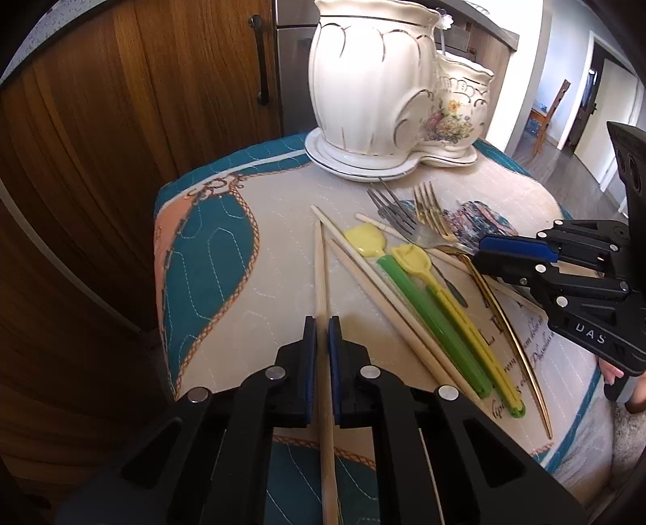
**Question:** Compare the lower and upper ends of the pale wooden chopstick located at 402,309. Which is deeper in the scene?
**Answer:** upper

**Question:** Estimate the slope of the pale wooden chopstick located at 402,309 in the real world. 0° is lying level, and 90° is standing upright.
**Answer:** 2°

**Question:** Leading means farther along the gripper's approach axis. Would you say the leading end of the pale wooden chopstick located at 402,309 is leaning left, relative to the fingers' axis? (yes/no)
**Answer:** yes

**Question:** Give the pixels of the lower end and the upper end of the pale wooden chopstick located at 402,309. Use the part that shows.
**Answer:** 486,415 and 310,206

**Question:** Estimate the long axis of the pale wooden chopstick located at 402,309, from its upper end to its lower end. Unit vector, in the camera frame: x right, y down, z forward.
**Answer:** [0.54, 0.69, -0.49]

